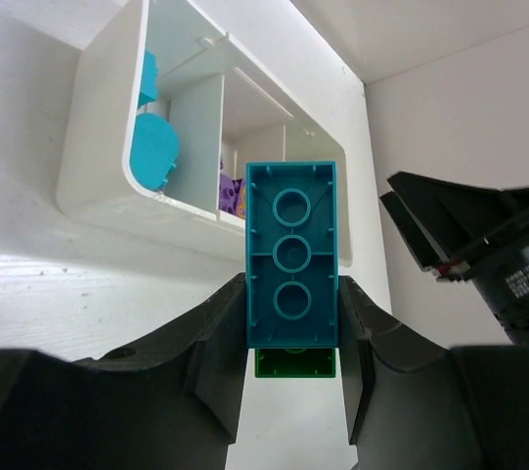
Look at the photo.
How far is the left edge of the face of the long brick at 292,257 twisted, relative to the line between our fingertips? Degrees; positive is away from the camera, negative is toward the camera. 2
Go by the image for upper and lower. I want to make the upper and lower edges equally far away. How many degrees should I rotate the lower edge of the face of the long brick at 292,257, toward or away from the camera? Turn it 7° away from the camera
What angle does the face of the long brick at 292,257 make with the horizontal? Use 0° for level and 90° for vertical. 63°
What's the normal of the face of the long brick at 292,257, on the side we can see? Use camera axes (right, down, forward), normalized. x=-0.18, y=-0.17, z=-0.97
